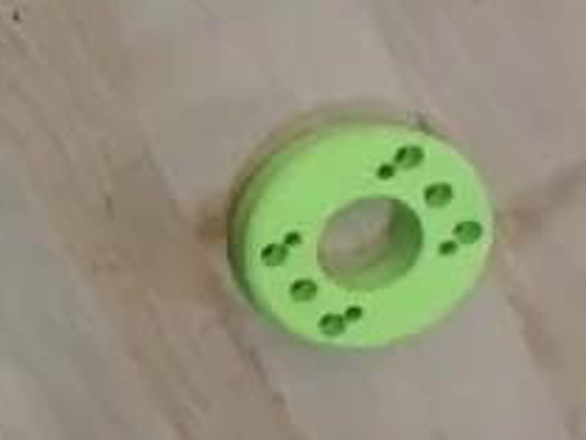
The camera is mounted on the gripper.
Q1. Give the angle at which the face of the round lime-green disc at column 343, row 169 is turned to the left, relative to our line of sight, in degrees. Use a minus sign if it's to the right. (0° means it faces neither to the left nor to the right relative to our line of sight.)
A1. -26

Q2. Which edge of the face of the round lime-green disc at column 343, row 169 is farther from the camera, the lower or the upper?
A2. the lower edge

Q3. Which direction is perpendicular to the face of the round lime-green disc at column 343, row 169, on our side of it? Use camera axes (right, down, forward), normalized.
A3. x=0.39, y=0.27, z=-0.88

